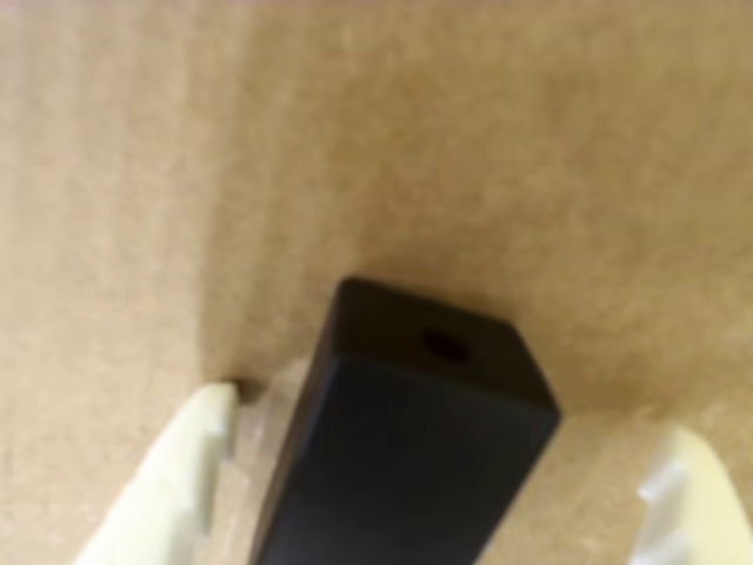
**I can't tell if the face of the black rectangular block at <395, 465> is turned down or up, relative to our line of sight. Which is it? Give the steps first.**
Normal (right, down, forward): (0.07, 0.44, -0.90)
Result: Down

